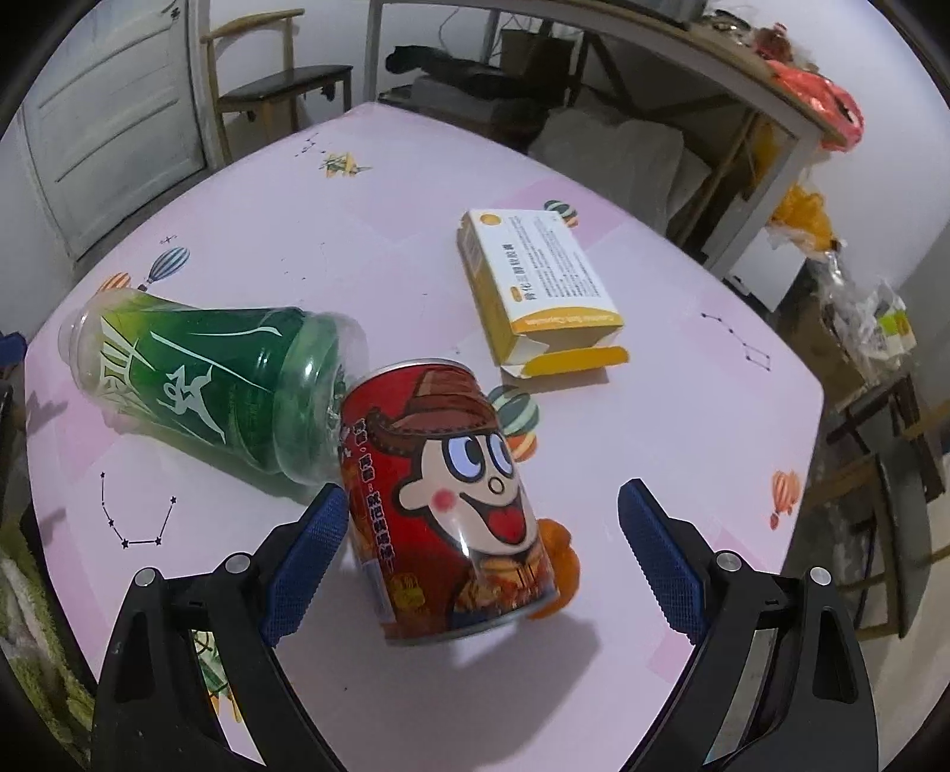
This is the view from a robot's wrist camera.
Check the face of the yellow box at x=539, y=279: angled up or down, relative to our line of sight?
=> up
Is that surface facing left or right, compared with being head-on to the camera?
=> right
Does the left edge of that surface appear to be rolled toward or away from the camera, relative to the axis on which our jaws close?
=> toward
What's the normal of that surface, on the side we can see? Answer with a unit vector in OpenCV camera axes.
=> (0.12, -0.50, -0.86)
